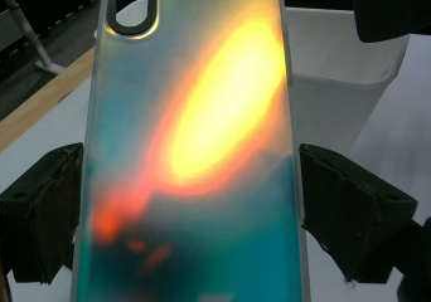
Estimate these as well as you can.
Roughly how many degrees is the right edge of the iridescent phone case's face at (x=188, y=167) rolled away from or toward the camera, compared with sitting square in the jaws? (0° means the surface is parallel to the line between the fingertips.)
0°
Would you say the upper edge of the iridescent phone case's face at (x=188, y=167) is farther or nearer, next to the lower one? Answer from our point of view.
farther
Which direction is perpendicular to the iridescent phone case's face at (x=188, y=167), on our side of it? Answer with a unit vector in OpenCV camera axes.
x=0.18, y=-0.23, z=-0.96
